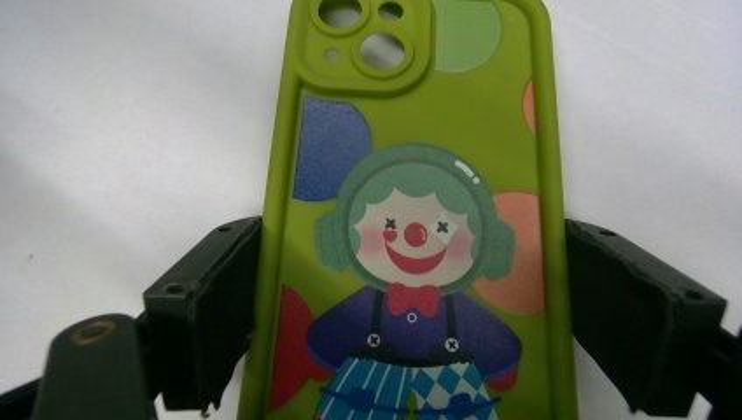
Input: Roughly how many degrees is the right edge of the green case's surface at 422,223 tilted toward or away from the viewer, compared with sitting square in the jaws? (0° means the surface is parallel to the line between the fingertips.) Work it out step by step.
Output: Normal (right, down, forward): x=-0.02, y=-0.25, z=-0.97
Line between the fingertips: x=1.00, y=0.01, z=0.01
Result: 1° toward.
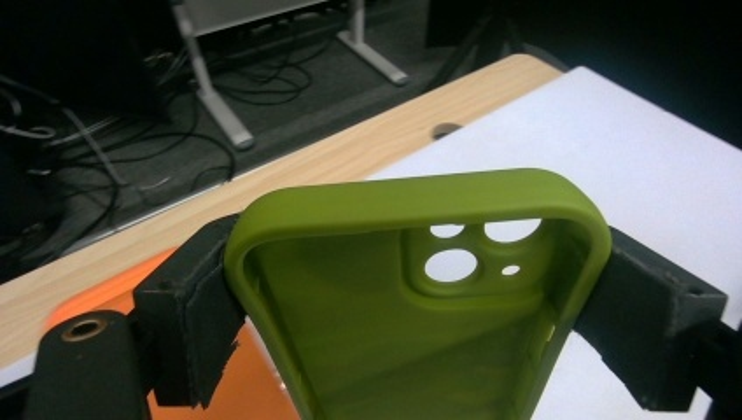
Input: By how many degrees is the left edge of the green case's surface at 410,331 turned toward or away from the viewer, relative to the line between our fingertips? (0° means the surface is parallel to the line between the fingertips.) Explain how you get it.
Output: Normal (right, down, forward): x=0.05, y=0.57, z=-0.82
Line between the fingertips: x=1.00, y=0.00, z=0.00
Result: 3° toward.
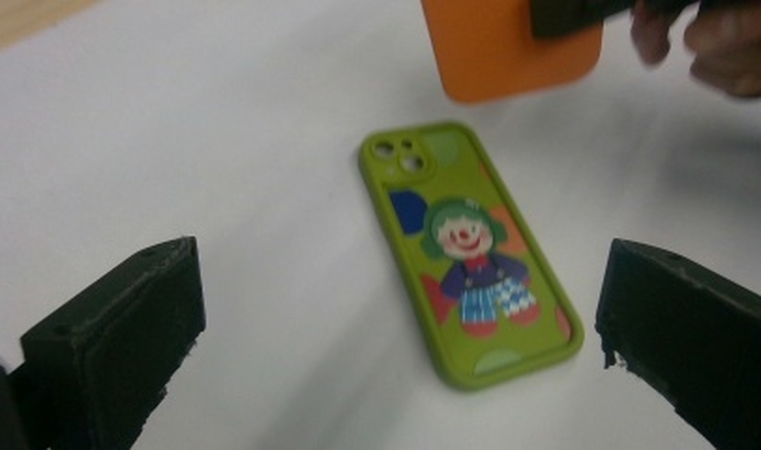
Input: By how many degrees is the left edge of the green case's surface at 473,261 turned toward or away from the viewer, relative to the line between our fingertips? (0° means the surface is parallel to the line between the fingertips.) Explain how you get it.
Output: Normal (right, down, forward): x=0.14, y=-0.49, z=-0.86
Line between the fingertips: x=1.00, y=0.00, z=0.04
Result: 6° toward.
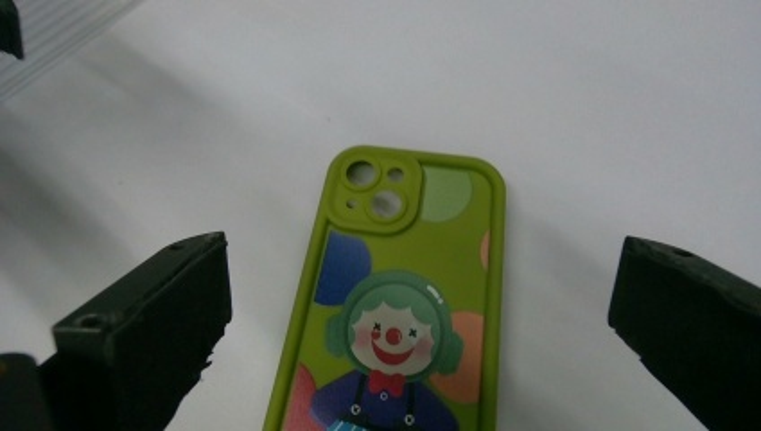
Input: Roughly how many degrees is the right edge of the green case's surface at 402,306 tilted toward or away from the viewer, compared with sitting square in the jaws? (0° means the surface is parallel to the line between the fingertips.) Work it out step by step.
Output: Normal (right, down, forward): x=-0.07, y=-0.41, z=-0.91
Line between the fingertips: x=1.00, y=0.01, z=0.01
Result: 4° toward.
